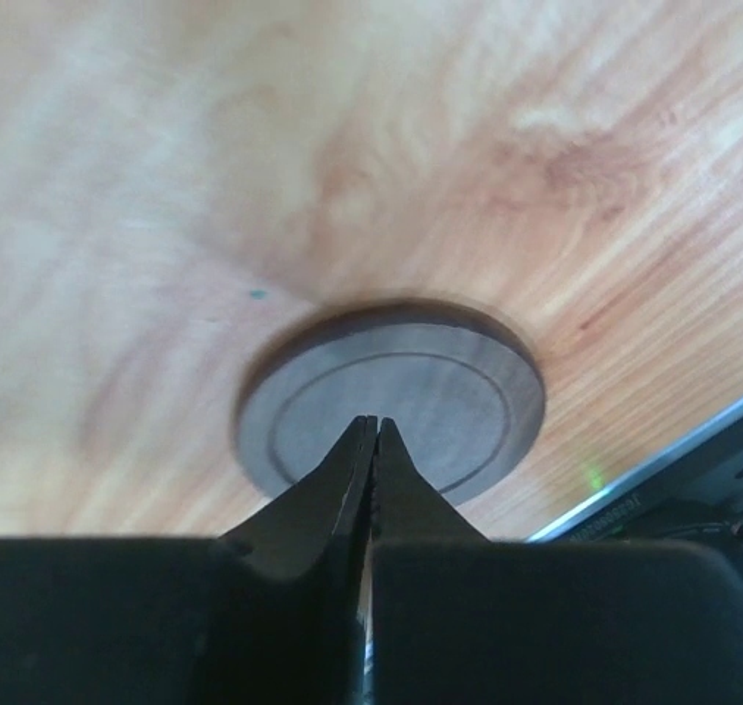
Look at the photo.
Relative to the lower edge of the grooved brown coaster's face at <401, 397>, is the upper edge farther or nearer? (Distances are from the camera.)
nearer
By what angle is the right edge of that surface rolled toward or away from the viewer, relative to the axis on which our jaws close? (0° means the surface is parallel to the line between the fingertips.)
away by 8 degrees
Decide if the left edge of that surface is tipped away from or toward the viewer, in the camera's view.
toward
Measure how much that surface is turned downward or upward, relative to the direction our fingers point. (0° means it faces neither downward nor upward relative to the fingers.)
up by 7 degrees
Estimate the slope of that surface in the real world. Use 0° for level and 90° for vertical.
1 degree
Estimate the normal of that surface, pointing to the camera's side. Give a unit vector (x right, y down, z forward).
(0.10, 0.68, -0.73)
